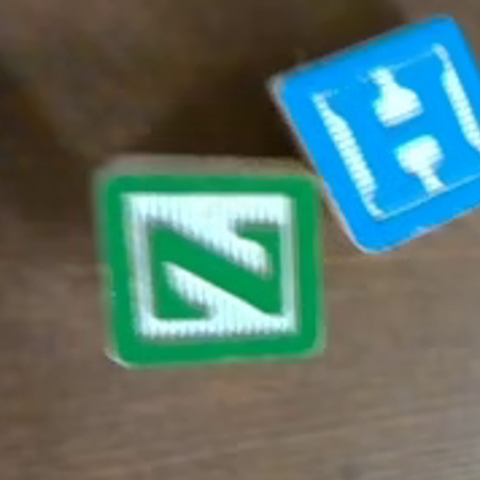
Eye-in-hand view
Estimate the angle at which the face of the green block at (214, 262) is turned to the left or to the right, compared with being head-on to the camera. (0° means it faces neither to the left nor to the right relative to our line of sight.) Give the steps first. Normal (right, down, forward): x=0.01, y=0.18, z=-0.98
Result: 0°
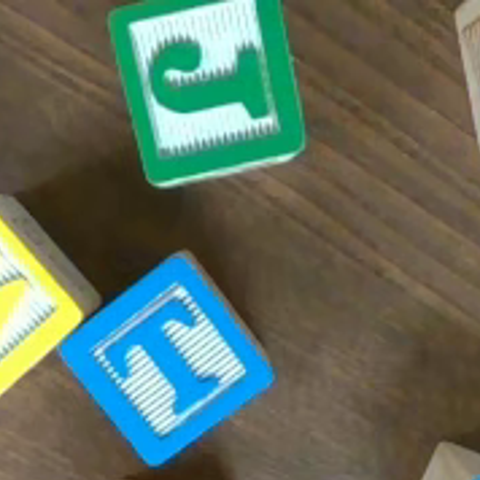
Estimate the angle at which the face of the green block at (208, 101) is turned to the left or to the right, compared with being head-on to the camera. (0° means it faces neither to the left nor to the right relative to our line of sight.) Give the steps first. Normal (right, down, forward): x=0.00, y=0.04, z=-1.00
Result: Left by 2°
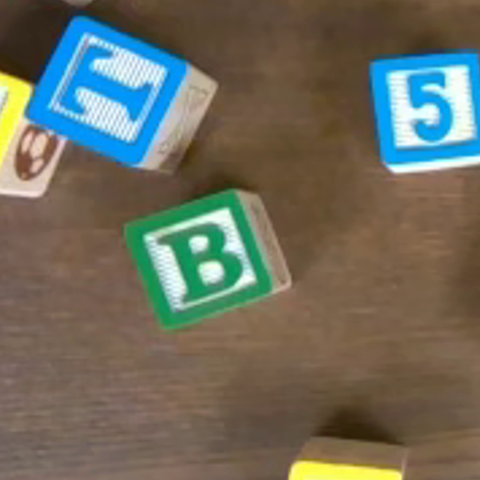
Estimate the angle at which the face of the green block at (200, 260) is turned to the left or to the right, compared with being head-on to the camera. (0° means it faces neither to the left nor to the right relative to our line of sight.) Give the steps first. Normal (right, down, forward): x=-0.20, y=0.00, z=-0.98
Result: Left by 14°
